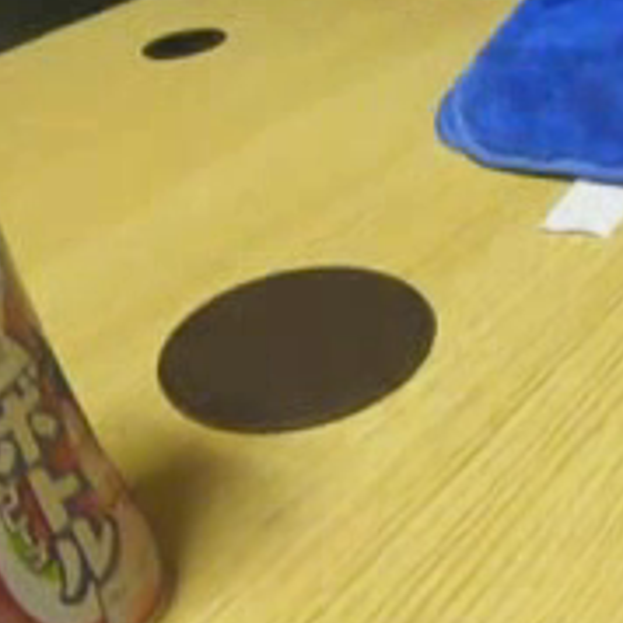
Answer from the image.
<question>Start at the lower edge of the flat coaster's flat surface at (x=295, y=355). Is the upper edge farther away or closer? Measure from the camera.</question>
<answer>farther away</answer>
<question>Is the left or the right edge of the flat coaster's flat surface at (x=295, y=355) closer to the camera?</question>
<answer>the right edge</answer>
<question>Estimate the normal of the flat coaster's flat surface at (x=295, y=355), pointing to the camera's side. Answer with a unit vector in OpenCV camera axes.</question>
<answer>[-0.25, -0.82, -0.51]</answer>
